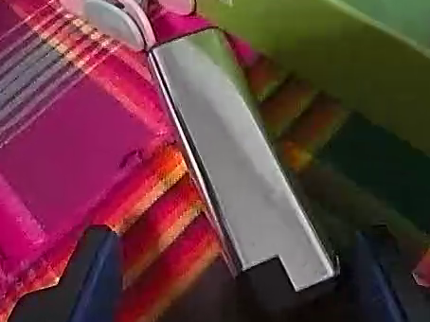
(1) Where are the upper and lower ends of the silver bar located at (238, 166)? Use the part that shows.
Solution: (179, 34) and (298, 296)
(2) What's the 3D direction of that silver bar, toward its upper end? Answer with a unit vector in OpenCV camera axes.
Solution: (-0.37, -0.85, 0.37)
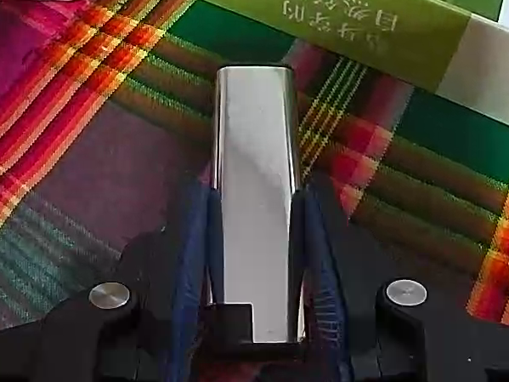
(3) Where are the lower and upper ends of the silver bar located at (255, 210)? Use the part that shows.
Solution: (260, 353) and (249, 65)
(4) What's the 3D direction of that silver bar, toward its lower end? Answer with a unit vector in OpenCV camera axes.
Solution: (0.03, 0.92, -0.40)
